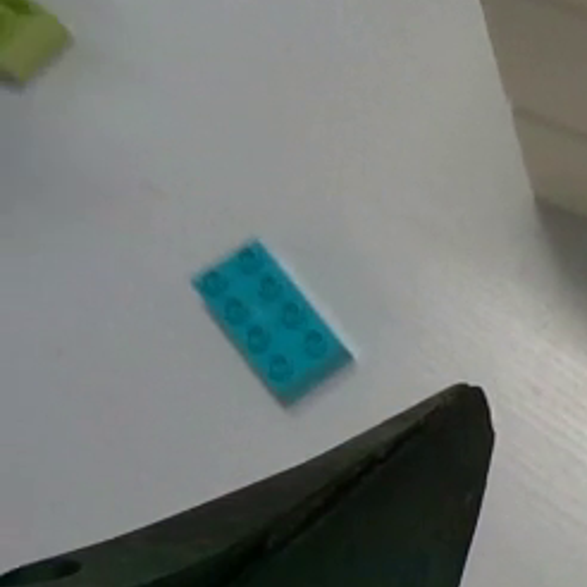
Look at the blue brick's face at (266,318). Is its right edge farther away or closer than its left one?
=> closer
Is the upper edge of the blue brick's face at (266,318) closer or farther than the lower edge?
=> farther
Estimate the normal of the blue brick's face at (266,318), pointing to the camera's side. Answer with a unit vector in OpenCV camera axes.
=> [-0.31, -0.35, -0.88]
